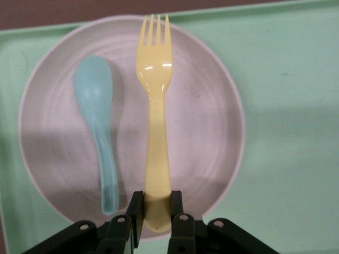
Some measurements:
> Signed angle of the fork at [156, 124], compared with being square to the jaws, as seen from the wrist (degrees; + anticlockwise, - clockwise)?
1
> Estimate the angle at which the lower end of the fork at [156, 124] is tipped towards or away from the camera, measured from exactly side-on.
towards by 5°
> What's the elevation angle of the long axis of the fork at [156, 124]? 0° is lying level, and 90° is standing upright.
9°
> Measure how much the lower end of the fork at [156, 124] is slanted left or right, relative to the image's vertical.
right by 1°
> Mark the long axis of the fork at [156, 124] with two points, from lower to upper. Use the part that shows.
[159, 232] and [154, 14]
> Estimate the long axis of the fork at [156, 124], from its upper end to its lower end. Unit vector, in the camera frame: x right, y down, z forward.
[0.03, 1.00, -0.05]
